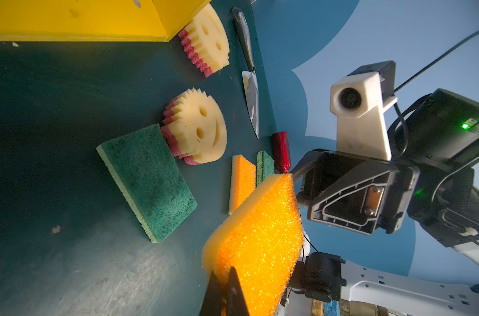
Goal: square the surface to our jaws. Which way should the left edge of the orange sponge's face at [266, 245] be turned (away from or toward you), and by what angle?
turn it 44 degrees away from me
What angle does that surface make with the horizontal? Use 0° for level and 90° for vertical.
8 degrees
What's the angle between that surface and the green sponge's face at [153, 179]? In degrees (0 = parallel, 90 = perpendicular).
6 degrees
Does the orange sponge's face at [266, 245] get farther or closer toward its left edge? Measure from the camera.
closer
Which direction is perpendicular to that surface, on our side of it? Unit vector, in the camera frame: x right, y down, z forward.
x=0.77, y=-0.18, z=-0.61
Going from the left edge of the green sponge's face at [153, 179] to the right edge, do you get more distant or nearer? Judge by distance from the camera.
more distant
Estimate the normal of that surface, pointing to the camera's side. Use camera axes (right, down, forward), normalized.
x=0.84, y=-0.17, z=-0.52
